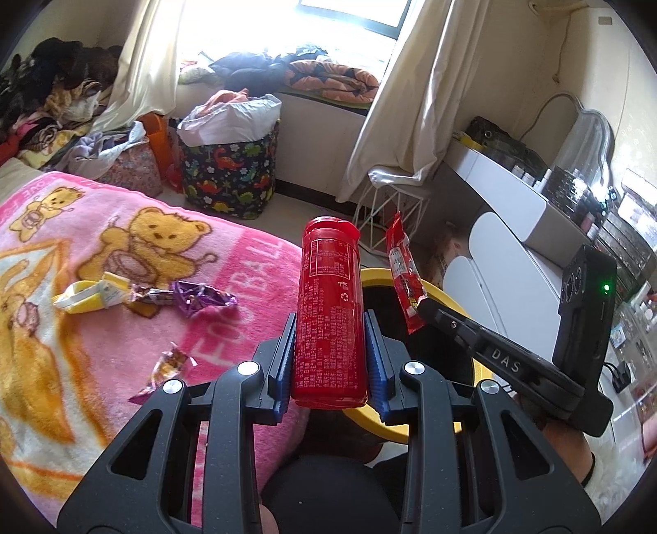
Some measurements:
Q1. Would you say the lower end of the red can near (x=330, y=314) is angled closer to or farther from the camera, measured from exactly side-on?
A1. closer to the camera

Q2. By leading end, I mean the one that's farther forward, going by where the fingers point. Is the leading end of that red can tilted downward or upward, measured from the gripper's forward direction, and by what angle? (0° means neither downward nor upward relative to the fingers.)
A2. upward by 39 deg

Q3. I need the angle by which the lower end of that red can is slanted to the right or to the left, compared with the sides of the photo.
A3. to the right by 1 deg

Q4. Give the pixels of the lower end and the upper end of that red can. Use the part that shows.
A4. (x=331, y=410) and (x=329, y=216)

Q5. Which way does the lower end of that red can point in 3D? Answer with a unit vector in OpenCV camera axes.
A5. [0.01, 0.82, -0.57]

